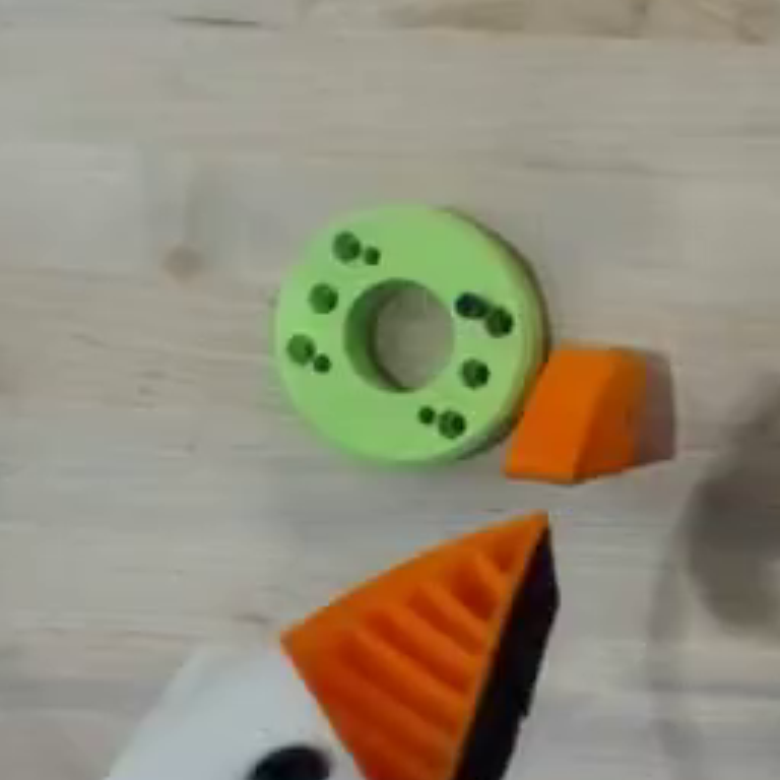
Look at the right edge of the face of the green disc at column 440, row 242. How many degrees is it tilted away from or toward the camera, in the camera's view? Toward the camera by 21 deg.
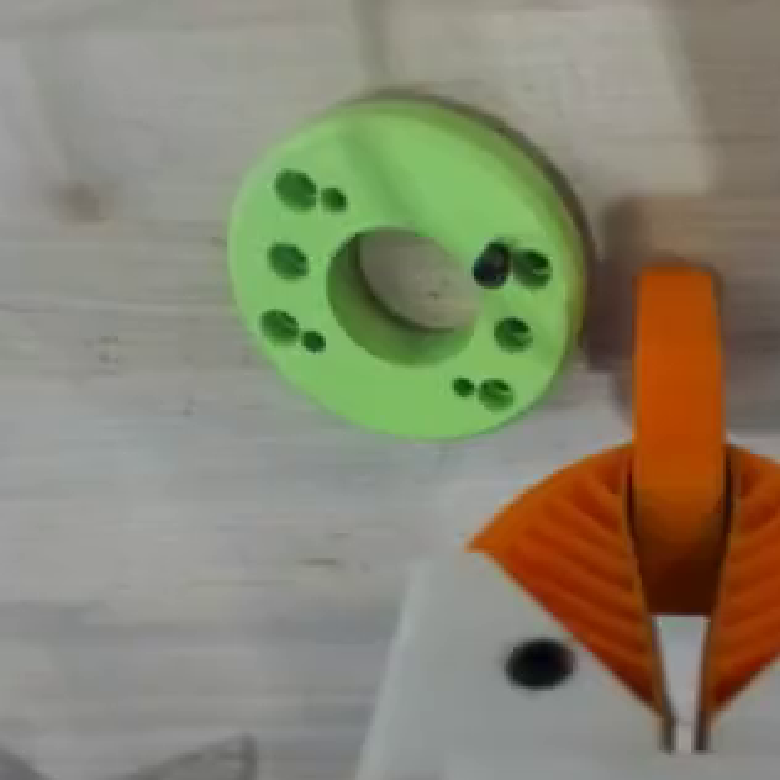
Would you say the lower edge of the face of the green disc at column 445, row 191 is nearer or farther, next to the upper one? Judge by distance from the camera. Farther.
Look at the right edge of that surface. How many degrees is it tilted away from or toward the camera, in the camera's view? Toward the camera by 16 deg.
